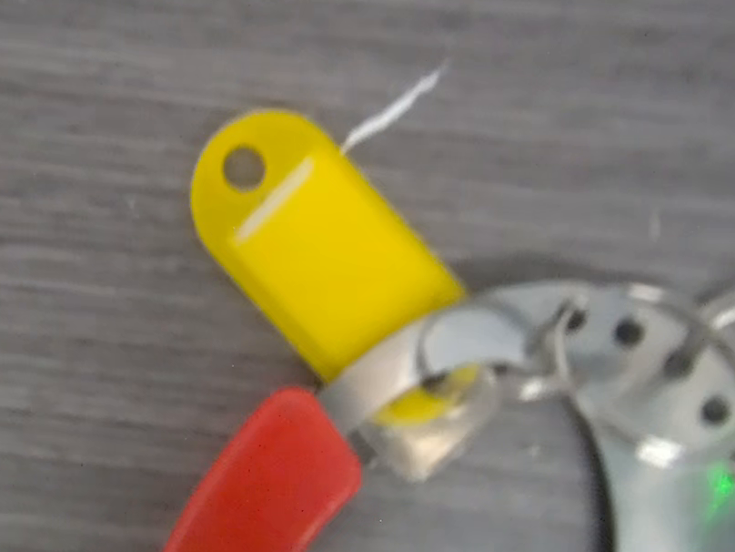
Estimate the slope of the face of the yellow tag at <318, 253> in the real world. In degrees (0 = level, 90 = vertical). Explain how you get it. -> Normal (right, down, forward): x=0.24, y=-0.03, z=-0.97
Up: x=0.28, y=0.00, z=-0.96
Result: 3°
